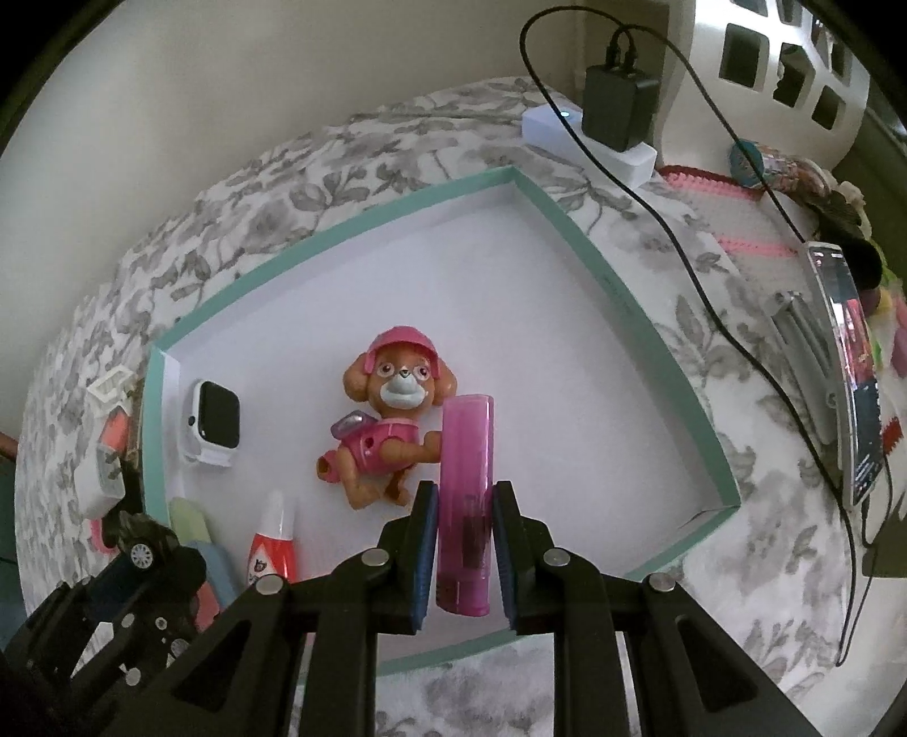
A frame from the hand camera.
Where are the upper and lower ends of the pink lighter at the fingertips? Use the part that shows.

x=469, y=394 and x=461, y=616

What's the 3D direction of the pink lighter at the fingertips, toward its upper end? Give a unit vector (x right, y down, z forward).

(0.04, -0.94, 0.33)

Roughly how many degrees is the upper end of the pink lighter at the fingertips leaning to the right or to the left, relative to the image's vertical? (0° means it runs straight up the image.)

Right by 2 degrees.

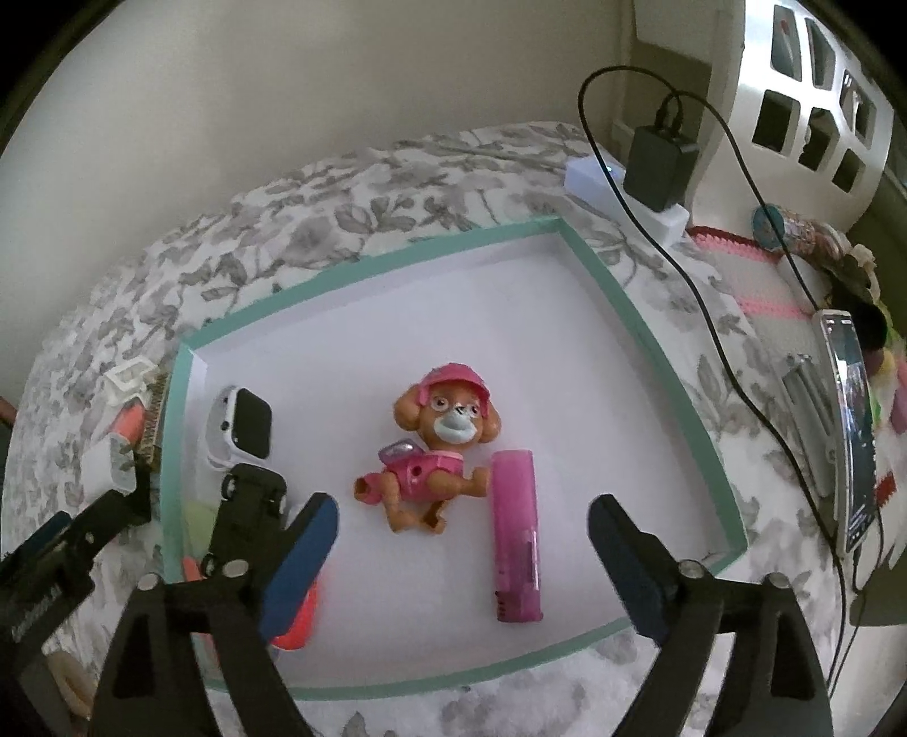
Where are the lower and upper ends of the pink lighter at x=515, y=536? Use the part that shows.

x=520, y=622 and x=508, y=450

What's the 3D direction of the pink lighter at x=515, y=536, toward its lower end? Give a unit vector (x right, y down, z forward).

(0.03, 0.85, -0.52)

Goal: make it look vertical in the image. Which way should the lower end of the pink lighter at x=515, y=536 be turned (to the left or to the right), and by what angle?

Turn it left by 4 degrees.

